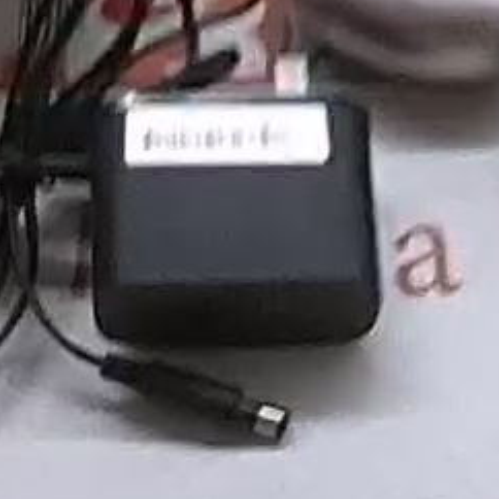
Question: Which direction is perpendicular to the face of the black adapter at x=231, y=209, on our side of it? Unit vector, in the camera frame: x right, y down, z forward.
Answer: (0.01, -0.40, -0.92)

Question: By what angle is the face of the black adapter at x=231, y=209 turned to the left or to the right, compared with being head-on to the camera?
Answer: 0°.

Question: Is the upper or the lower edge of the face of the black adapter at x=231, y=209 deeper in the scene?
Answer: The upper edge.

